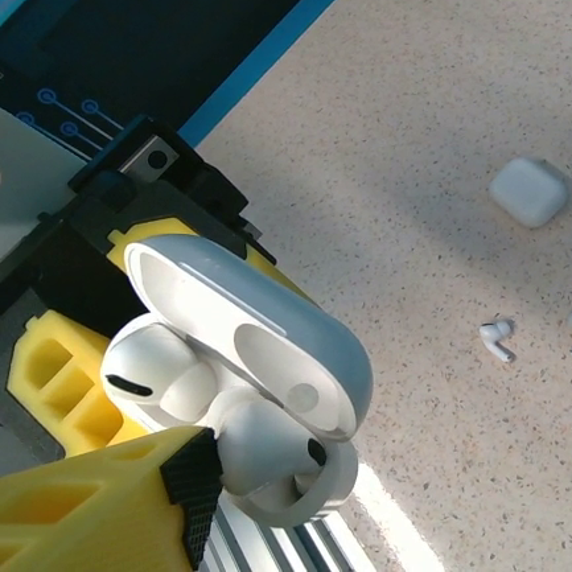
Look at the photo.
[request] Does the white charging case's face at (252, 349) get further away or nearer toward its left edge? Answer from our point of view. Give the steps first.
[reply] Normal (right, down, forward): x=-0.66, y=0.41, z=-0.62
Result: Further away
